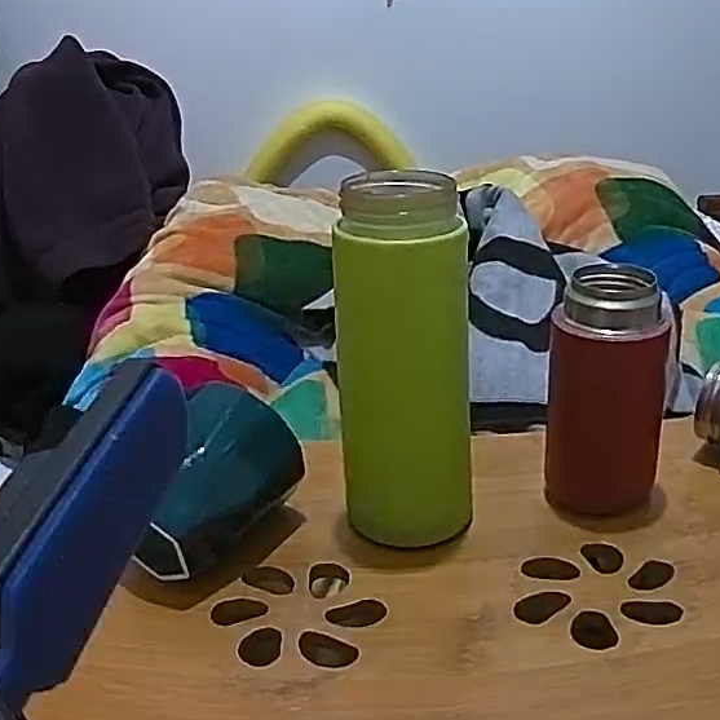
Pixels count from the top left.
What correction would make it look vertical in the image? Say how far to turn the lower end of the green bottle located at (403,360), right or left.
0 degrees
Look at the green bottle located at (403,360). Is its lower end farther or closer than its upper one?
farther
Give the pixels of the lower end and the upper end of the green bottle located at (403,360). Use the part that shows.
(406,547) and (405,171)
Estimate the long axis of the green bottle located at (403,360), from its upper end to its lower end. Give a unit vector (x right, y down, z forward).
(0.01, 0.91, 0.41)
